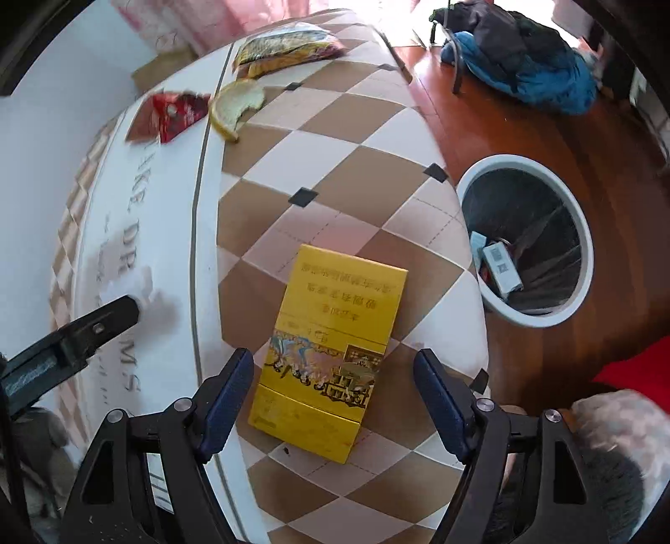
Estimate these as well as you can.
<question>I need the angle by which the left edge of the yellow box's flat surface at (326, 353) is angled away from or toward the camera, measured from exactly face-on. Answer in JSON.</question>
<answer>{"direction": "away", "degrees": 14}</answer>
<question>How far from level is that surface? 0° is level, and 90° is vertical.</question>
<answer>1°</answer>
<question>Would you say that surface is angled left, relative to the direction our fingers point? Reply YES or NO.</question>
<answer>YES</answer>
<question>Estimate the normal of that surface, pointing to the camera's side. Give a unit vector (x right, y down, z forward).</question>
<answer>x=-0.20, y=-0.19, z=-0.96</answer>
